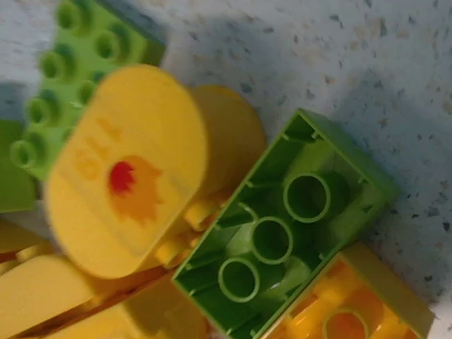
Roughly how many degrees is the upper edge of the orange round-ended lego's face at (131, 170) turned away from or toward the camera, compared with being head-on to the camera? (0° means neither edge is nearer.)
4° toward
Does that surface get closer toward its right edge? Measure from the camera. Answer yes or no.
yes
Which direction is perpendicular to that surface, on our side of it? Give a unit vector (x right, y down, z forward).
[-0.52, 0.03, -0.85]
